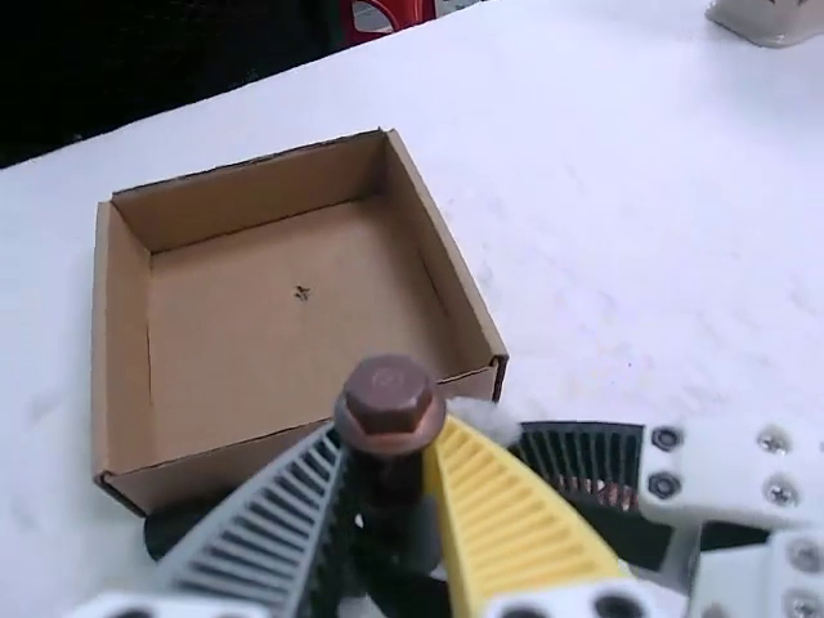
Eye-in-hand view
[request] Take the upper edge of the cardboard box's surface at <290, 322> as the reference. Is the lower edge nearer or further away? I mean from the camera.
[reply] nearer
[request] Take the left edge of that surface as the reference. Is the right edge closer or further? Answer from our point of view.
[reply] closer
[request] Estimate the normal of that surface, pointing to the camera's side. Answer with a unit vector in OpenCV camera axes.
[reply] x=-0.09, y=-0.59, z=-0.81
